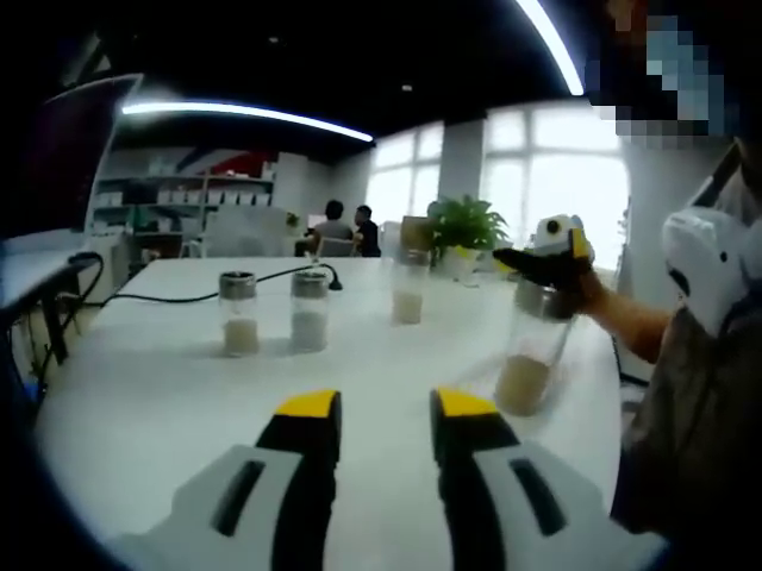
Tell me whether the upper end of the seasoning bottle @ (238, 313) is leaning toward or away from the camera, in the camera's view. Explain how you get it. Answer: Ends: upper (238, 271); lower (241, 355)
Axis, lower to upper (right, down, forward): (0.14, -0.97, -0.21)
Result: toward
